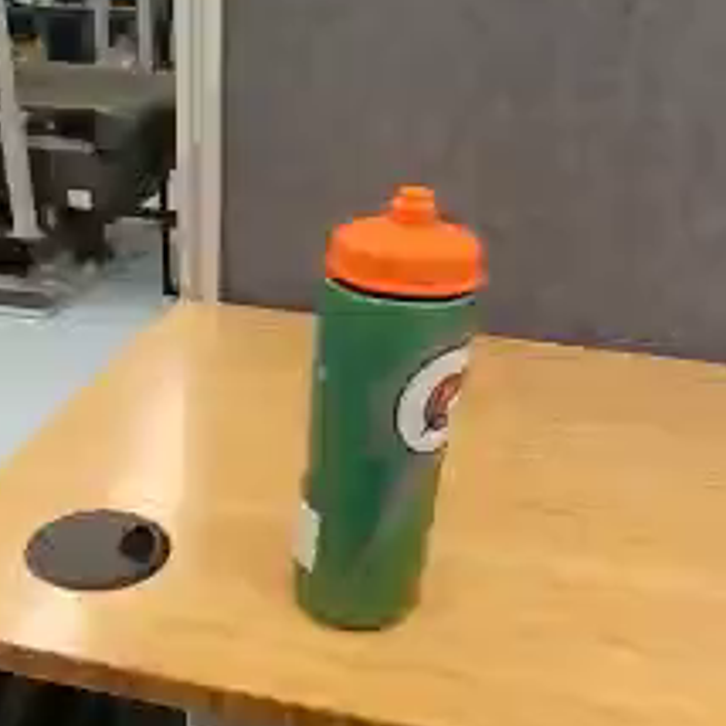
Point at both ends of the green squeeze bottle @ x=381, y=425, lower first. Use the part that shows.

x=356, y=631 and x=411, y=187

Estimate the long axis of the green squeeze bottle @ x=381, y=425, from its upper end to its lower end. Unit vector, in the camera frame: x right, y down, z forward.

(-0.08, 0.95, 0.31)

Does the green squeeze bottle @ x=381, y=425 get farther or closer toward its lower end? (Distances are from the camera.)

Farther

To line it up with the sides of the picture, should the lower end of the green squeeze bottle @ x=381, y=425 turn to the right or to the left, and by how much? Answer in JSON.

{"turn": "right", "degrees": 7}

